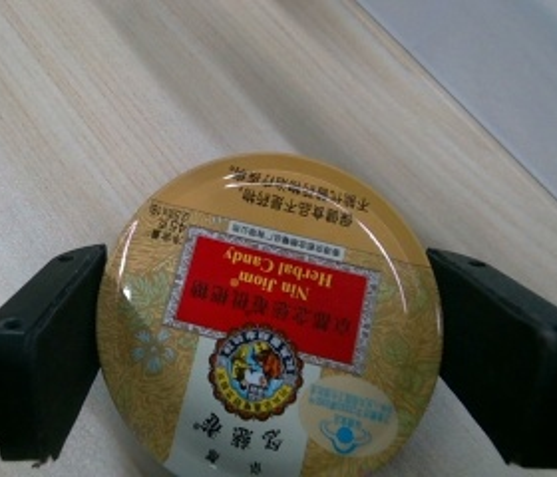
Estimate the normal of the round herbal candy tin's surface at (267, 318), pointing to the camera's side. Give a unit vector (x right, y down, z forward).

(0.13, -0.22, -0.97)

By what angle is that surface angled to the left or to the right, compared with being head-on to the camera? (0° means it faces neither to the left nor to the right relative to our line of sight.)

Right by 6°

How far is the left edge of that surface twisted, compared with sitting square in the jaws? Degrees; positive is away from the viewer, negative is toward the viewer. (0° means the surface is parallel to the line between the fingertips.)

0

